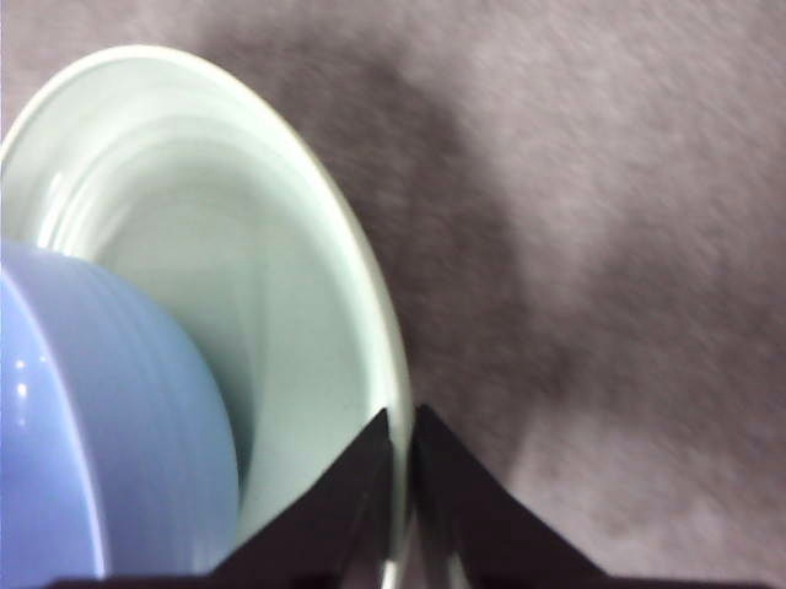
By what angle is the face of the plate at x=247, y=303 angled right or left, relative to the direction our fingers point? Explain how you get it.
Normal (right, down, forward): x=-0.47, y=0.07, z=-0.88
Fingers: x=0.01, y=-0.37, z=0.93
Result: left by 29 degrees
